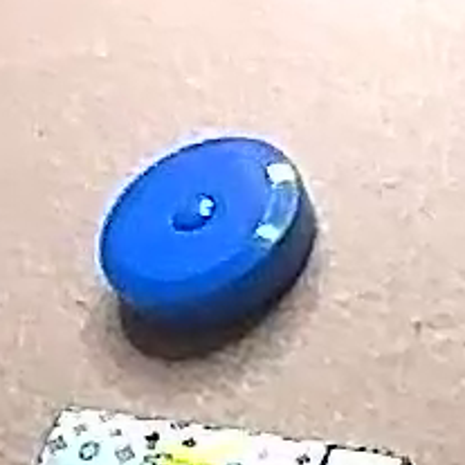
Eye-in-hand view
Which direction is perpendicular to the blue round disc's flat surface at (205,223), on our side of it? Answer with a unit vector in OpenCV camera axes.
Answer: x=-0.38, y=-0.61, z=-0.69
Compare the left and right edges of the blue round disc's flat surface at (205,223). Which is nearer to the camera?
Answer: right
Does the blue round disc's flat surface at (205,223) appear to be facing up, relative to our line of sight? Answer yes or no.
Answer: yes
